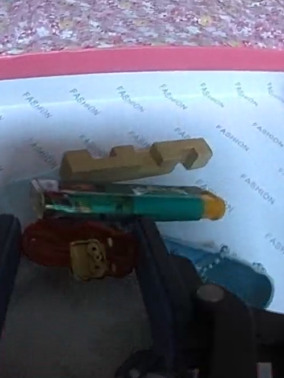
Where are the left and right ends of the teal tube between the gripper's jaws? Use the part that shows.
(x=40, y=196) and (x=226, y=205)

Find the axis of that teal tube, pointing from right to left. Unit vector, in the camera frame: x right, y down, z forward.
[-0.94, -0.06, -0.34]

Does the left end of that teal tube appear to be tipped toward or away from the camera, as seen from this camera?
toward

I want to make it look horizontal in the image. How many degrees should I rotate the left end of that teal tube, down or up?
turn it 3 degrees down

